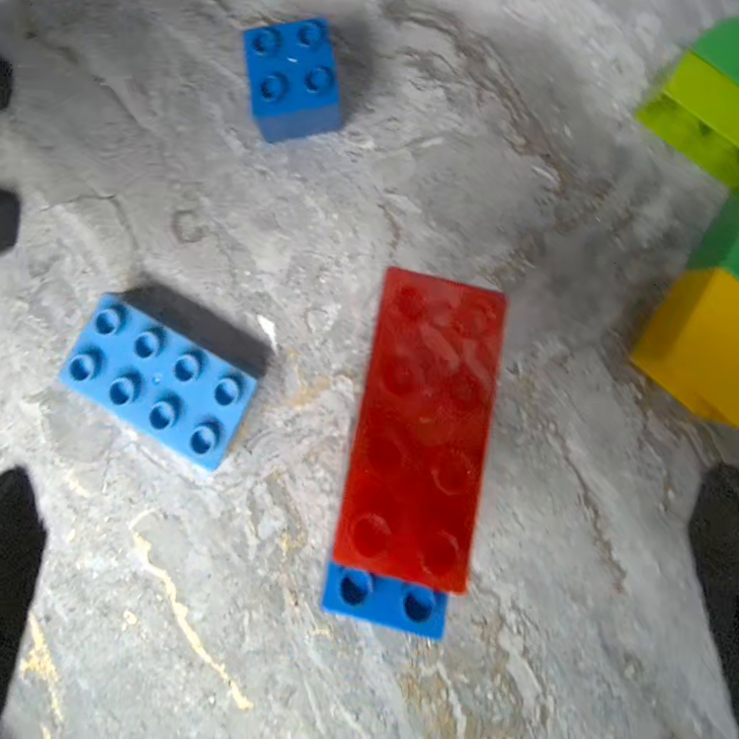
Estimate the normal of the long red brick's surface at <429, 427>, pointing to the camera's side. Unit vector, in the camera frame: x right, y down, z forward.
[0.02, 0.01, -1.00]
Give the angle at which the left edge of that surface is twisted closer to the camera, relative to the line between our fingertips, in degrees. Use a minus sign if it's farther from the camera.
1
